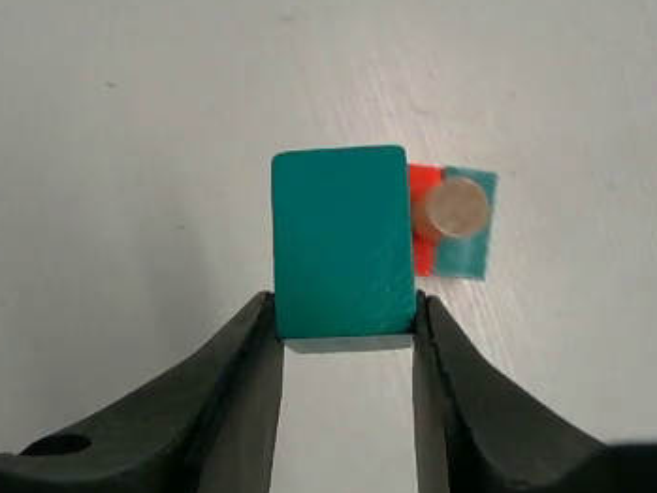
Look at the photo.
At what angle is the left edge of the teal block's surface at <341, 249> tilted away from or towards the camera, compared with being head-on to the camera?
4° away
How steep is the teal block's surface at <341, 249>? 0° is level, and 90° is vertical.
10°
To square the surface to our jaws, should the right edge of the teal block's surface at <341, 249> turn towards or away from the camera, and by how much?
turn it 1° away from the camera
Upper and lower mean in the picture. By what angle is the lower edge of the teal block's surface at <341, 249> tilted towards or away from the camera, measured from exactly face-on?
8° towards
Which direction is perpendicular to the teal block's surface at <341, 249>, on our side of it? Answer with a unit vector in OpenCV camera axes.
[-0.08, -0.14, -0.99]
